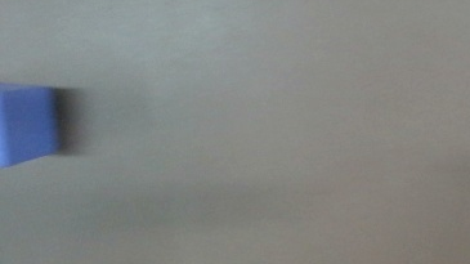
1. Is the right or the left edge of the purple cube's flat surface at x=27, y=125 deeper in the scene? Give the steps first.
Normal (right, down, forward): [0.95, 0.04, -0.30]
Result: the right edge
